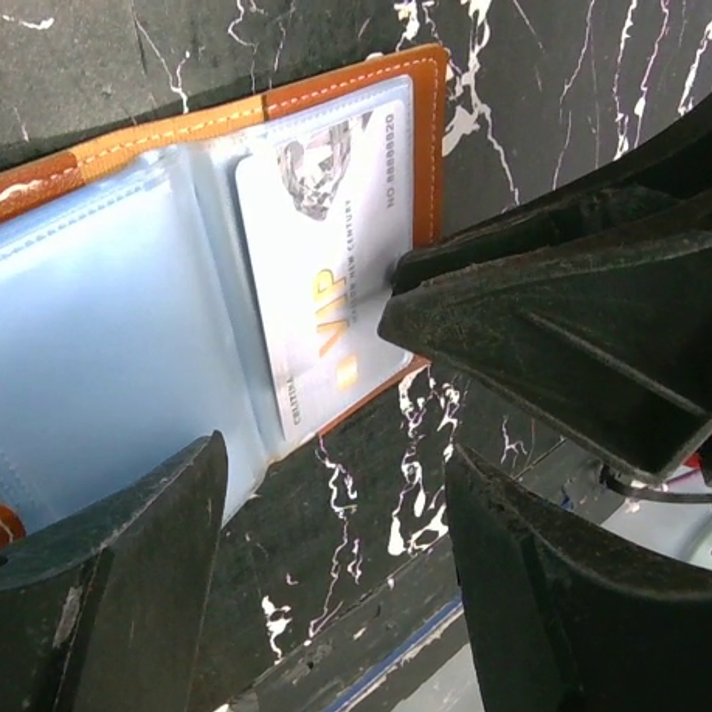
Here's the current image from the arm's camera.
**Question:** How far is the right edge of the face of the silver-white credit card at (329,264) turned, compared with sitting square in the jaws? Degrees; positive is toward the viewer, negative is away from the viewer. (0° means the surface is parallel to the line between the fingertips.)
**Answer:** -43

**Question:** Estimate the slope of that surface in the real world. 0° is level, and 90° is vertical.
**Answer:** 3 deg

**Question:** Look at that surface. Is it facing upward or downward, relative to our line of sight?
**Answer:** down

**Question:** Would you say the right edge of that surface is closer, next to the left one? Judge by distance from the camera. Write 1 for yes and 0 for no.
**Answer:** 0

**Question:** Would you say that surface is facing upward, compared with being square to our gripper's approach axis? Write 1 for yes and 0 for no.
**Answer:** 1

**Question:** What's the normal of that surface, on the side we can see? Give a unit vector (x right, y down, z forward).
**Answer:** [0.69, 0.39, -0.61]

